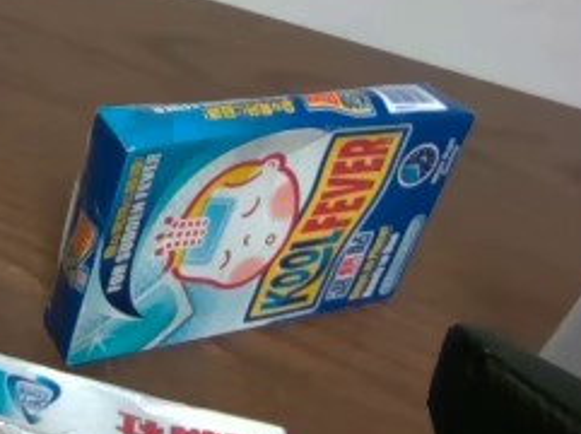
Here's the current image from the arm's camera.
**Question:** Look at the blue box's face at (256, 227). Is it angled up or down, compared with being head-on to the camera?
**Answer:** down

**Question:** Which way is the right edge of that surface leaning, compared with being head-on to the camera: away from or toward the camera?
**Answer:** away from the camera

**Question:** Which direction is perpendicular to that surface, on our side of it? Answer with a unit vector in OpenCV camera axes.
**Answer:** x=0.57, y=0.60, z=-0.56

